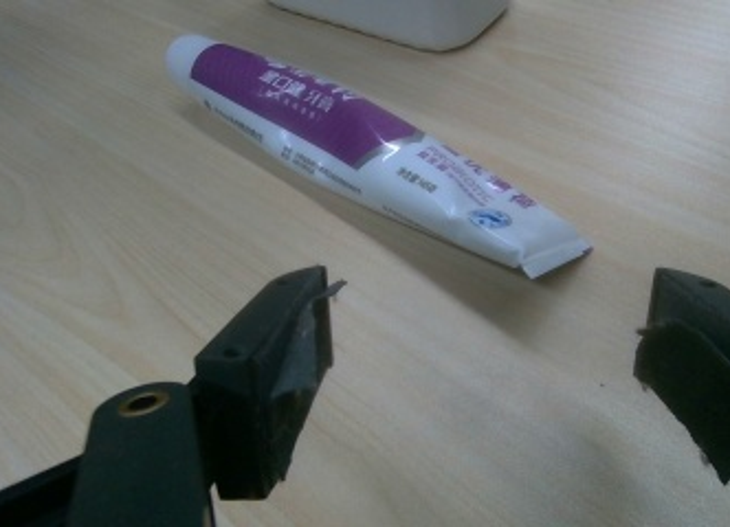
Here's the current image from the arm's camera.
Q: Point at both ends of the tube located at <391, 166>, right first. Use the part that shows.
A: <580, 266> and <167, 49>
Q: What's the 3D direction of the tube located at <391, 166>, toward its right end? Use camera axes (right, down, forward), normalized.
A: x=0.71, y=0.47, z=-0.52
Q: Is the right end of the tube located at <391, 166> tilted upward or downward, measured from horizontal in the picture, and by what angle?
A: down by 28°
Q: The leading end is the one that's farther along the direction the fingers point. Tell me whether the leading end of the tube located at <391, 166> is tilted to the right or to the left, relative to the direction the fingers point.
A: left
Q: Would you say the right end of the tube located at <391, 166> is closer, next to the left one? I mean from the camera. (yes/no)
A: yes
